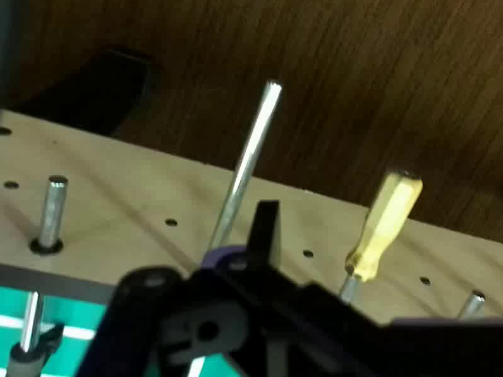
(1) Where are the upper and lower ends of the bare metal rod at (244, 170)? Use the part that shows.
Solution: (276, 81) and (211, 260)
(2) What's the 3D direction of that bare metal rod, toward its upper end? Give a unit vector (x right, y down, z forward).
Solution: [0.31, -0.85, -0.43]
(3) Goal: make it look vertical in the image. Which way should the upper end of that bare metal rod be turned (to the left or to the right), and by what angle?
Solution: turn it left by 20 degrees
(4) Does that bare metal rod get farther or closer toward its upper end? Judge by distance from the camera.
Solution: closer
